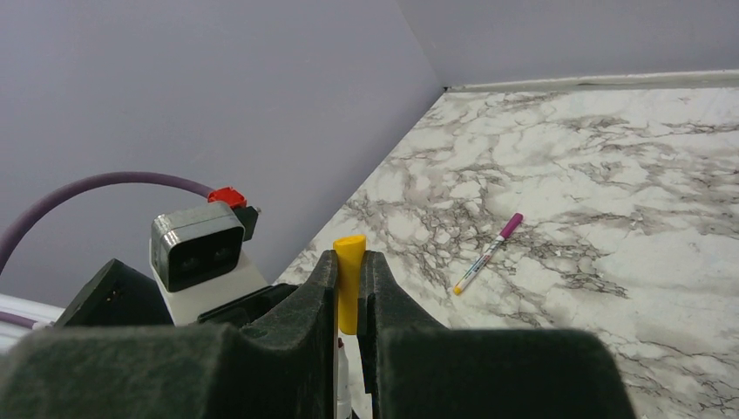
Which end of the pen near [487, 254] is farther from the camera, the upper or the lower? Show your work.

Ends: upper [521, 214]; lower [454, 293]
Axis, lower to upper (right, down, forward): x=0.68, y=-0.72, z=0.16
Result: The upper end

